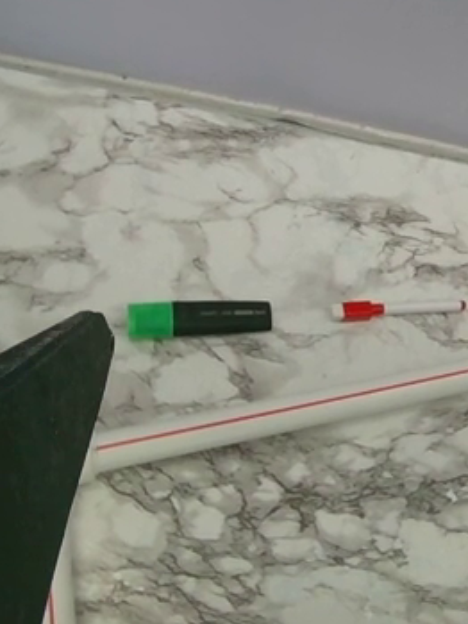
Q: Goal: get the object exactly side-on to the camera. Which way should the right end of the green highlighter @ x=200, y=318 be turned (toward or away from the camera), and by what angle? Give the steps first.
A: Ends: right x=270, y=316; left x=127, y=321
Axis, left to right (right, down, forward): x=0.99, y=-0.03, z=0.16
Result: turn it 7° toward the camera
